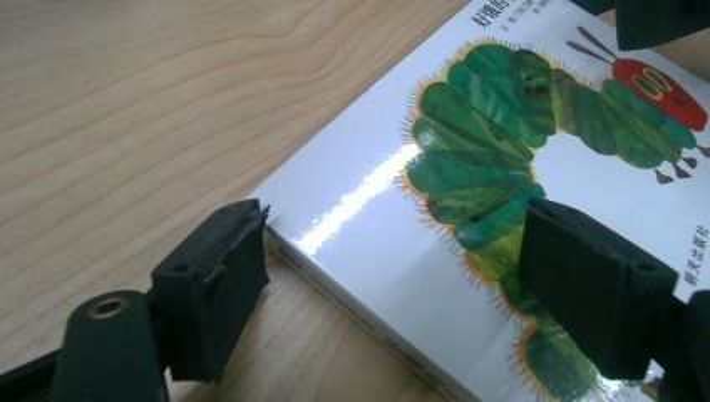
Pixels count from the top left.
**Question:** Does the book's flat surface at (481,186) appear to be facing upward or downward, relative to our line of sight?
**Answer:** Up.

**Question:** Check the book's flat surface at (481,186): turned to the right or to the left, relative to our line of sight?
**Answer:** Right.

